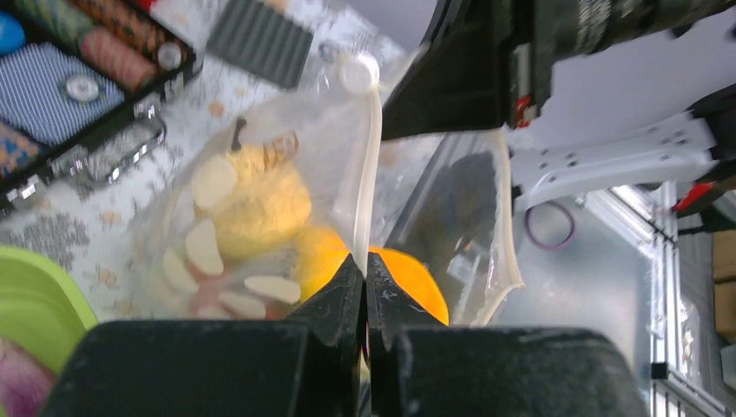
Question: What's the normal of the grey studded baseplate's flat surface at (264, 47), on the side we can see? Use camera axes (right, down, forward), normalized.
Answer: (0.53, -0.32, -0.78)

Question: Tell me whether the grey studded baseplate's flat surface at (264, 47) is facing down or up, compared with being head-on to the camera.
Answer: up

